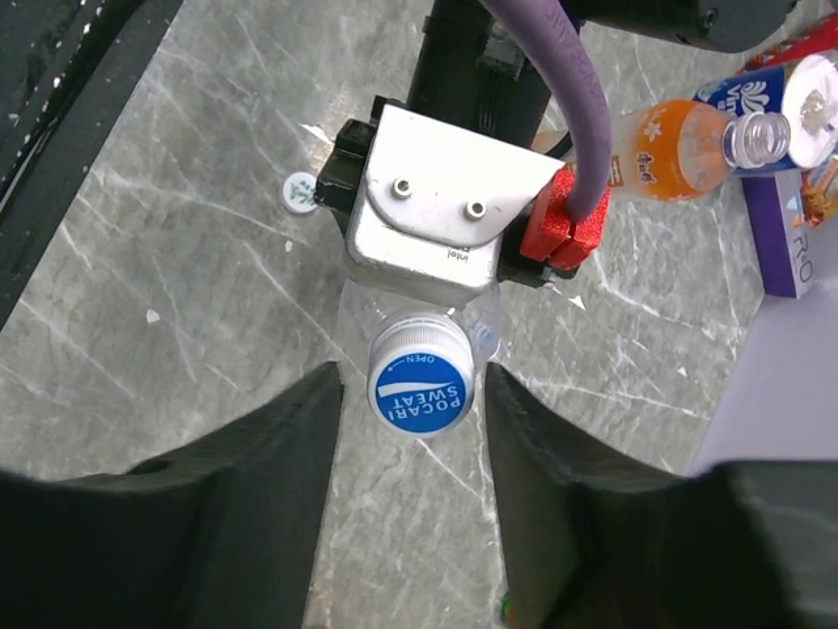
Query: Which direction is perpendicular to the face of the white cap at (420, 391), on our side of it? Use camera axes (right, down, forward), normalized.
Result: [0.01, 0.41, -0.91]
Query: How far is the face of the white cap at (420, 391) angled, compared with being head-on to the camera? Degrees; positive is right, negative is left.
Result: 1
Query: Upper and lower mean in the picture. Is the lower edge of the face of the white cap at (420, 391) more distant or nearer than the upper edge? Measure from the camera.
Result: More distant.
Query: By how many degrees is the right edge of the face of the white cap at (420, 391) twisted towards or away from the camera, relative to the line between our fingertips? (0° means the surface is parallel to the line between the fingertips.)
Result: Away from the camera by 2°.
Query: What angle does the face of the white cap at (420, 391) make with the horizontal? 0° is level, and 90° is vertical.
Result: 29°.
